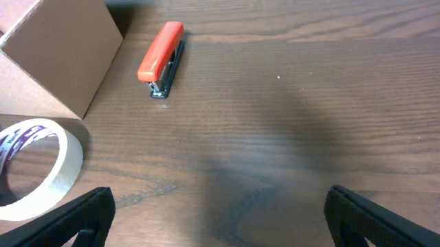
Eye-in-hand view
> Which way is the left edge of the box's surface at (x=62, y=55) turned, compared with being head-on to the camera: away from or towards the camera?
towards
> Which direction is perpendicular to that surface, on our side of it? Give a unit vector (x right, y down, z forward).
[0.98, 0.13, -0.18]
